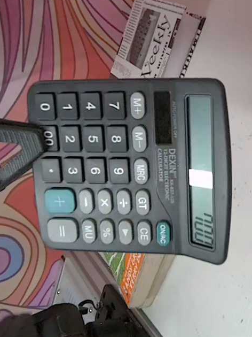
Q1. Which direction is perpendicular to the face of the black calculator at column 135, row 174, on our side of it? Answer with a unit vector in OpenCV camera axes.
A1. x=-0.36, y=0.22, z=-0.91

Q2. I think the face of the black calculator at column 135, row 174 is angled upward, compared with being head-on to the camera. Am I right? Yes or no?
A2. no

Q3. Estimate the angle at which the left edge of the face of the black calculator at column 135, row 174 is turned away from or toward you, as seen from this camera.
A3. 20 degrees away from me

